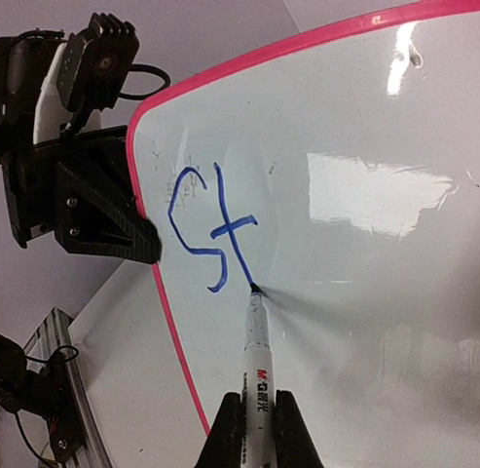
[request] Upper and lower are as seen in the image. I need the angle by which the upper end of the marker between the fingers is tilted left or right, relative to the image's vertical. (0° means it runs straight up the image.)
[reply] left by 1 degree
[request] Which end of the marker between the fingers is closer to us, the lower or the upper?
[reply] lower
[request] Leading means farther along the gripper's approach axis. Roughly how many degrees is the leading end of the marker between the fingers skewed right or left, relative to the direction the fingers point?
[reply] left by 1 degree
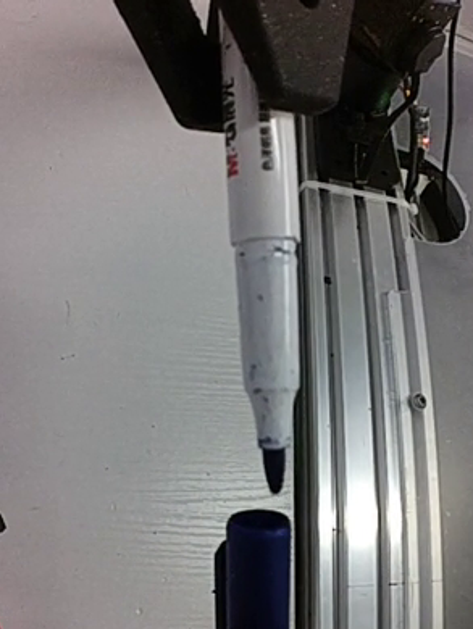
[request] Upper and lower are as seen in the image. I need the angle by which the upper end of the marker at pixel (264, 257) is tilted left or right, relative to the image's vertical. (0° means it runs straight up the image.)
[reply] left by 5 degrees
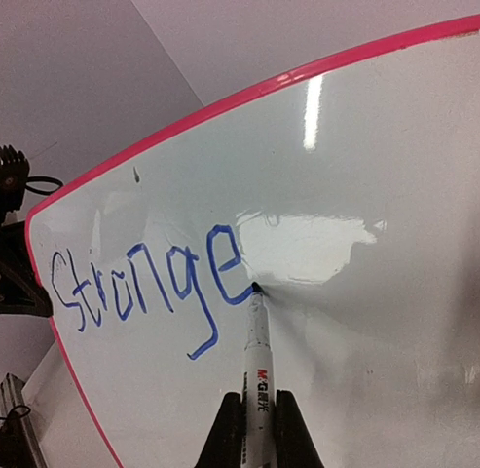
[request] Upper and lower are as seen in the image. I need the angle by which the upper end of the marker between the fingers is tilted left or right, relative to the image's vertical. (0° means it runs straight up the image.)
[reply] left by 1 degree
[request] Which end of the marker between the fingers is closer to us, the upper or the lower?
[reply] lower
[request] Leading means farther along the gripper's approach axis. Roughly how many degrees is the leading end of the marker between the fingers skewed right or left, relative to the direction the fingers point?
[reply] left by 1 degree
